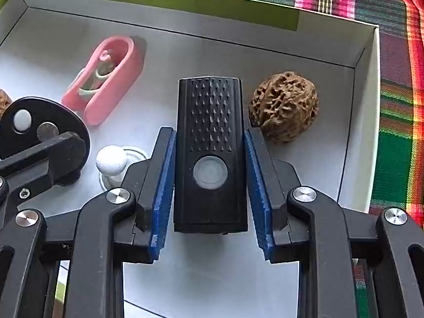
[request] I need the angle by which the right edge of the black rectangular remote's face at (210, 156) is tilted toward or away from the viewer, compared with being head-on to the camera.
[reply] Toward the viewer by 3 degrees.
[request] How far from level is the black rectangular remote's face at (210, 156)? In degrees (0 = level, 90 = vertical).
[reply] 3 degrees.
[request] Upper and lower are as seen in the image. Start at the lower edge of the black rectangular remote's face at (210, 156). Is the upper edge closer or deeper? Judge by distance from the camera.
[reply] Deeper.
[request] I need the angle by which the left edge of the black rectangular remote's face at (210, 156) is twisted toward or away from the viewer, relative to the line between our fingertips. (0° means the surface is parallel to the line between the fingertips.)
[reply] Away from the viewer by 4 degrees.
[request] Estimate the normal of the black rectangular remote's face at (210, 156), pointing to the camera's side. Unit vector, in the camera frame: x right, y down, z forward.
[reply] (-0.05, -0.26, -0.96)
